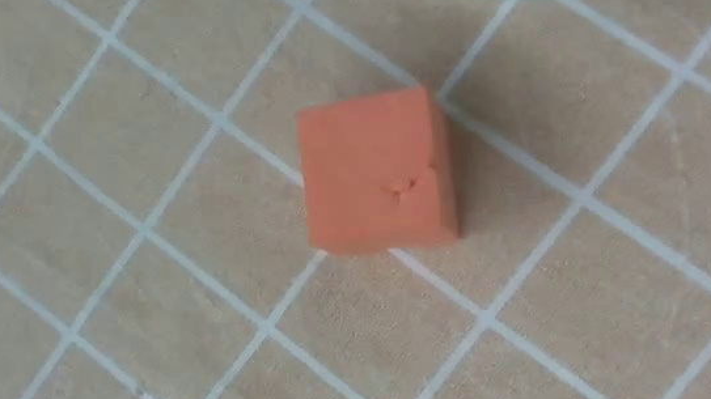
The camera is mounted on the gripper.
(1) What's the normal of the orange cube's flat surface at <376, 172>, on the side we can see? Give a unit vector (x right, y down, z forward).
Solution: (-0.23, -0.11, -0.97)
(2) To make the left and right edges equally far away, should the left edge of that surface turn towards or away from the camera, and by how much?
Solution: Turn it 12 degrees towards the camera.
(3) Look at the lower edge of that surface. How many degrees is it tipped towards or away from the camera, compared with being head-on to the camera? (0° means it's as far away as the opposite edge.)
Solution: 8 degrees towards the camera.
